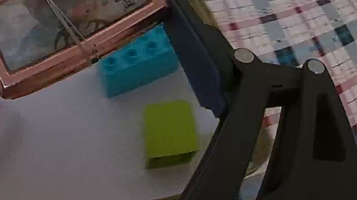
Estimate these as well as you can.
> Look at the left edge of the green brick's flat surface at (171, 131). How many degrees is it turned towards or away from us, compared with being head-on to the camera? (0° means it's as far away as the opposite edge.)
Towards us by 6°.
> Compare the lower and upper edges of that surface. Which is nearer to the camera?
The lower edge.
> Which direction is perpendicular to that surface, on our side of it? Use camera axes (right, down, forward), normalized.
x=0.10, y=-0.45, z=-0.89
